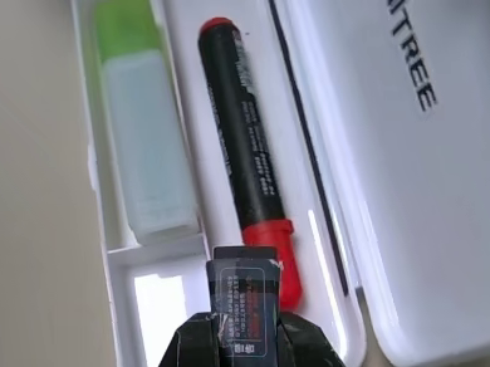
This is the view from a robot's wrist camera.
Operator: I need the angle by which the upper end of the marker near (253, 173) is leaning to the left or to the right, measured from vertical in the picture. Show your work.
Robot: Ends: upper (209, 20); lower (293, 309)
Result: to the left by 16°
